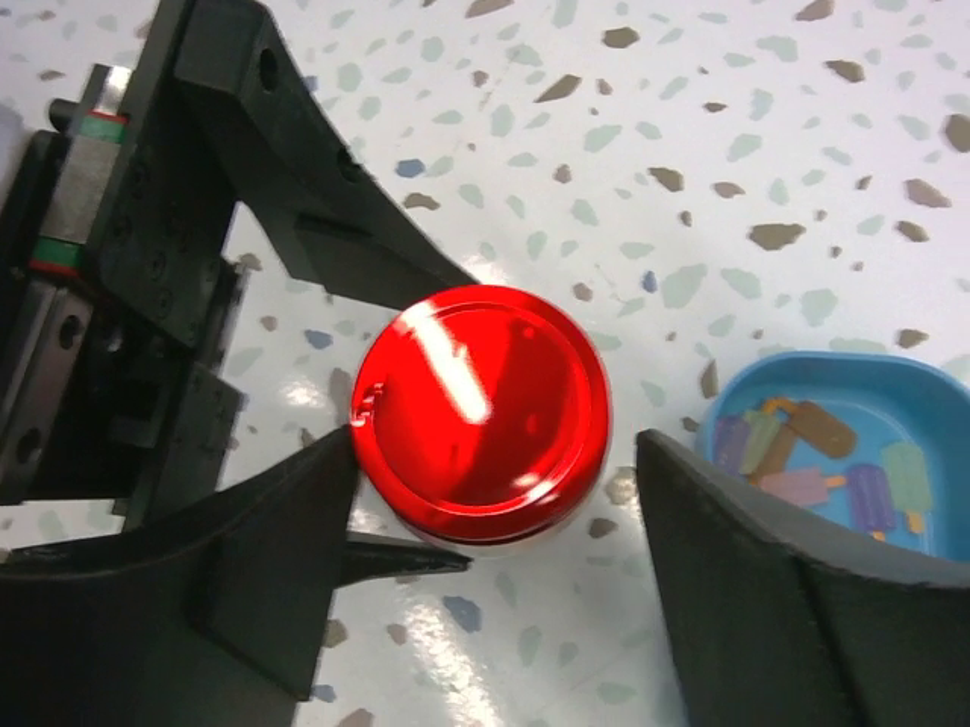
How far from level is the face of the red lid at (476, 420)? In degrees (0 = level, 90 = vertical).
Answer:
2°
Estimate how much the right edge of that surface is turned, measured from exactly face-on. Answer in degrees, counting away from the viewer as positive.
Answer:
-8
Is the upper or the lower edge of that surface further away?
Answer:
upper
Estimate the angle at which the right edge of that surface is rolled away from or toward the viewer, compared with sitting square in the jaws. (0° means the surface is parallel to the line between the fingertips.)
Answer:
6° toward
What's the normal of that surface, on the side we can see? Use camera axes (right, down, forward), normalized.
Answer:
x=-0.13, y=-0.26, z=-0.96
